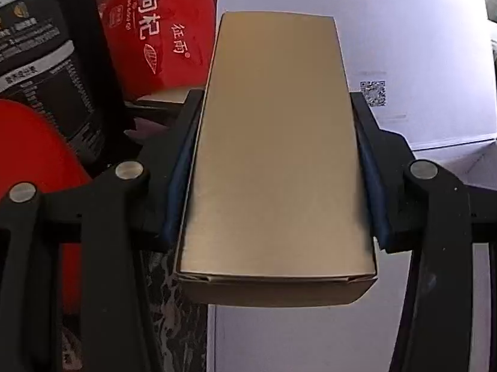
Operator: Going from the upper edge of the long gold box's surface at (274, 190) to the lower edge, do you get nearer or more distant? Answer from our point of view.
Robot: Nearer.
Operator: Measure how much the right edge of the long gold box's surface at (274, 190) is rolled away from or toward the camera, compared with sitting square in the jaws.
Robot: 0°.
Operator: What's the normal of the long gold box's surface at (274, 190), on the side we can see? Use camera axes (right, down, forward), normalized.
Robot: (-0.03, -0.49, -0.87)
